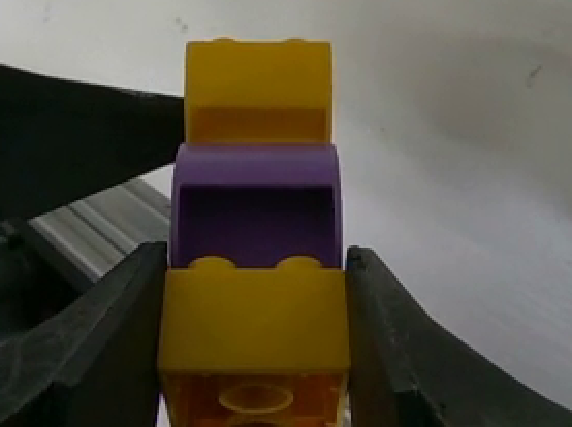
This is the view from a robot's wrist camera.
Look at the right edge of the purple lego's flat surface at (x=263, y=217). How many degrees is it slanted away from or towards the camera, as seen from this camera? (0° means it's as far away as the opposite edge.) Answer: 0 degrees
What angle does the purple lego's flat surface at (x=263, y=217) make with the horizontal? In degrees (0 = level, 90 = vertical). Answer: 60 degrees
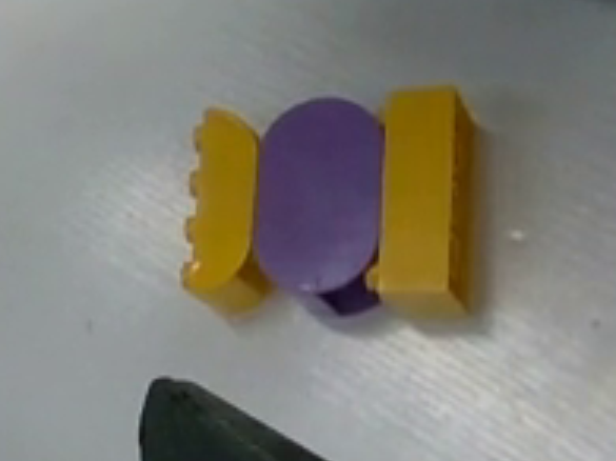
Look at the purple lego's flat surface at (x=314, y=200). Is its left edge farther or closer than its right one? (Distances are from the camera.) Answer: farther
